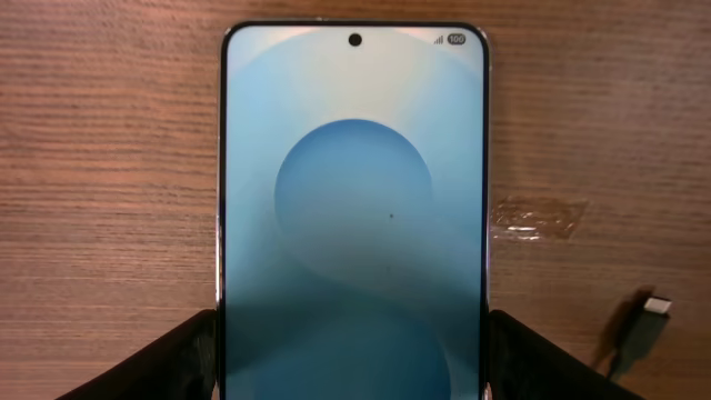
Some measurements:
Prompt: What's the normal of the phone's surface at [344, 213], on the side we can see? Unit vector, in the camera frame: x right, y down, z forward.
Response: [0.04, 0.02, -1.00]

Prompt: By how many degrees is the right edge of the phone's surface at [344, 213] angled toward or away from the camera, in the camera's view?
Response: 0°

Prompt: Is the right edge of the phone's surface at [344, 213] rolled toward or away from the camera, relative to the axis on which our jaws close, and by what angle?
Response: 2° away

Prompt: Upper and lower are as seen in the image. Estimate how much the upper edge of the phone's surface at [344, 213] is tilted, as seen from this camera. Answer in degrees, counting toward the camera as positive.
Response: 3

